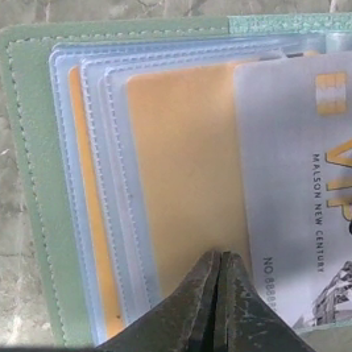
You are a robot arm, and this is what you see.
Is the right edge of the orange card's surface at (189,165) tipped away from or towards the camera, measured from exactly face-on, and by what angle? away by 7 deg
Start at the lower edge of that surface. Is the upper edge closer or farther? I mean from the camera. closer
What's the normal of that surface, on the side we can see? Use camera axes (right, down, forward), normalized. (0.09, 0.26, -0.96)
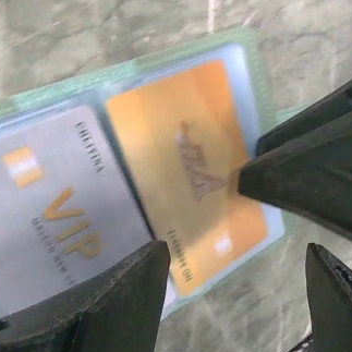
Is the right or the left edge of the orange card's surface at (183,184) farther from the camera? right
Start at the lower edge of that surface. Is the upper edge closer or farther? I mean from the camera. closer
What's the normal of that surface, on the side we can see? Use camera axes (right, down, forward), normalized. (0.50, 0.11, -0.86)
